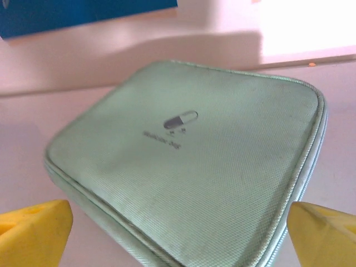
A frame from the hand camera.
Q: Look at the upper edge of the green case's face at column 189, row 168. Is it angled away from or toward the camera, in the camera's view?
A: Away from the camera
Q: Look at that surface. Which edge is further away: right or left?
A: The left edge
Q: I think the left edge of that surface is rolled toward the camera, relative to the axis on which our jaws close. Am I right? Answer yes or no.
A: No
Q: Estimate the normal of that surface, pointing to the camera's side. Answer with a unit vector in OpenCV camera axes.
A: (-0.22, -0.68, -0.70)
